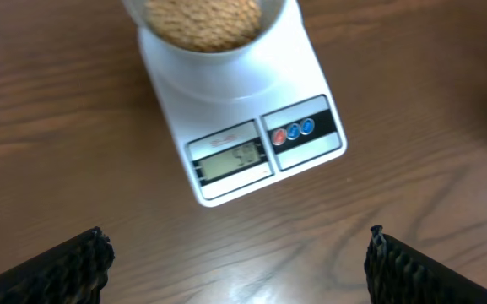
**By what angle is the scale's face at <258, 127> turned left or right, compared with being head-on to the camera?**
Right by 12 degrees

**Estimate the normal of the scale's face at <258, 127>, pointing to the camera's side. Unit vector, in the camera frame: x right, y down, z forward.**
(0.16, 0.00, -0.99)

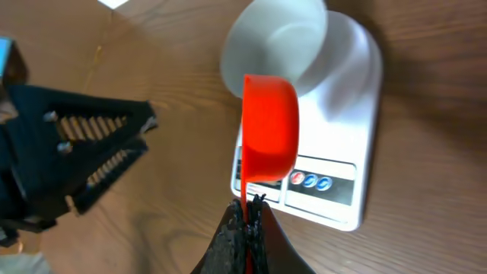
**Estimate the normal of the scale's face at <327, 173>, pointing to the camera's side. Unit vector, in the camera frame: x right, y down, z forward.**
(-0.63, -0.11, -0.77)

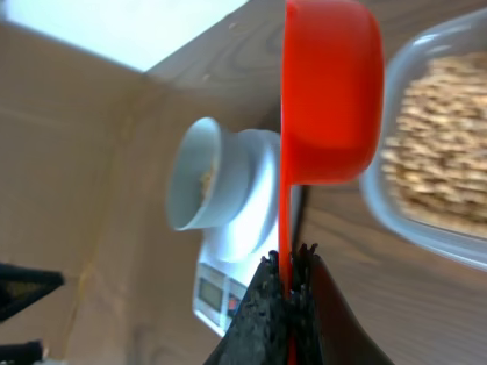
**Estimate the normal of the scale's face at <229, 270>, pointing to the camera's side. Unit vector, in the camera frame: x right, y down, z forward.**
(-0.86, -0.09, -0.50)

